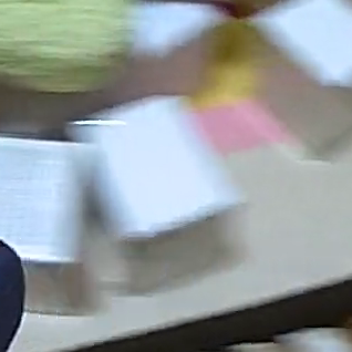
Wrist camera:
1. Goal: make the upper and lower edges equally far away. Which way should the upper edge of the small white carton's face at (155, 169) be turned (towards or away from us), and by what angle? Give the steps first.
Normal (right, down, forward): x=0.05, y=-0.53, z=-0.85
Result: Turn it 33° towards us
